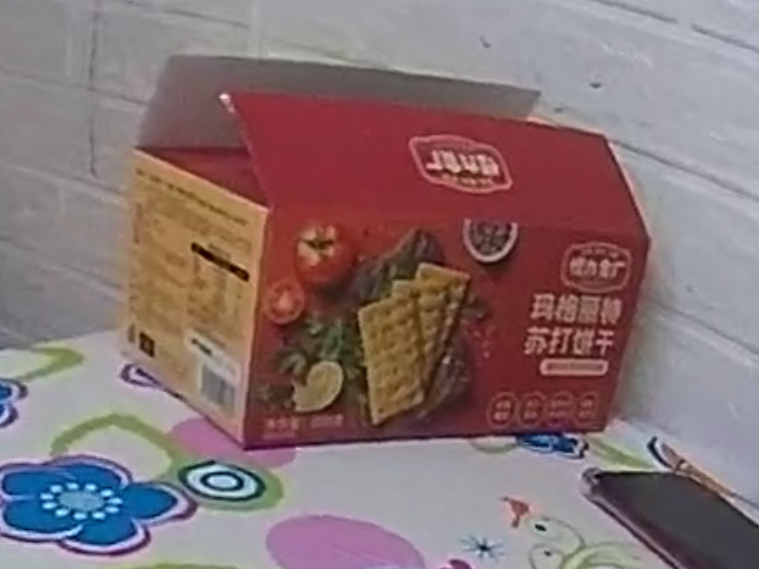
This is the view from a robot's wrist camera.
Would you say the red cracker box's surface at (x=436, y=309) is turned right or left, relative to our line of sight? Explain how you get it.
Normal (right, down, forward): x=0.57, y=0.29, z=-0.77
Result: right
